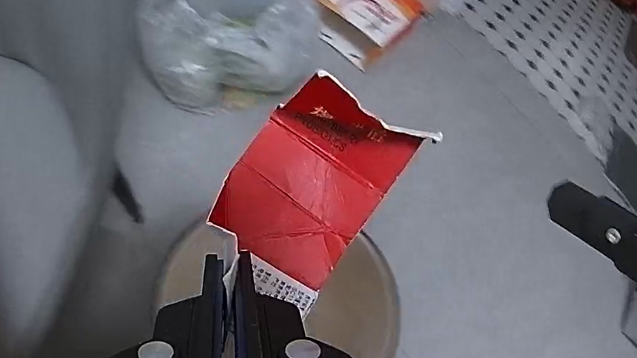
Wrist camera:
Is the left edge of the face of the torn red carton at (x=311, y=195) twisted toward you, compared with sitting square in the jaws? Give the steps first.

Normal (right, down, forward): x=0.06, y=-0.11, z=-0.99
Line between the fingertips: x=0.97, y=0.00, z=0.23
Result: No.

